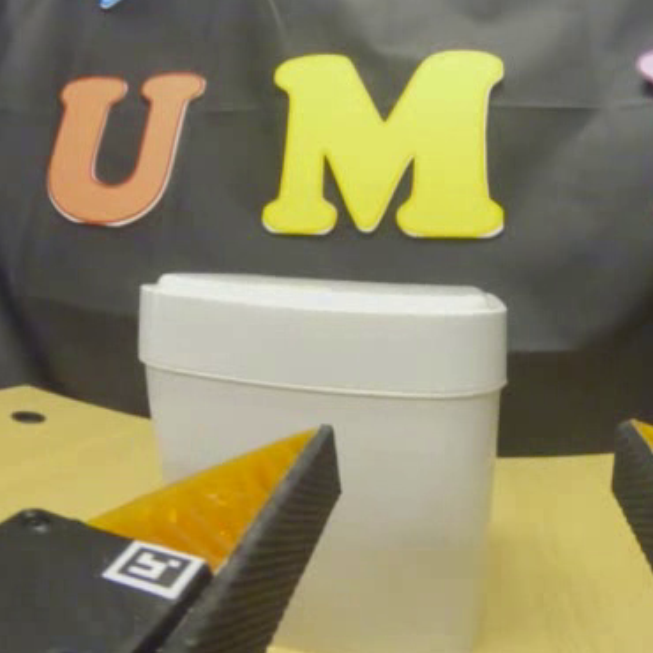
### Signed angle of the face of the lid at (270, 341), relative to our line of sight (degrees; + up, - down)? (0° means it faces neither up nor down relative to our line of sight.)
-11

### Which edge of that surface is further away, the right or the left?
Left

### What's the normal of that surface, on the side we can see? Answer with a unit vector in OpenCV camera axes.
[-0.18, 0.16, -0.97]

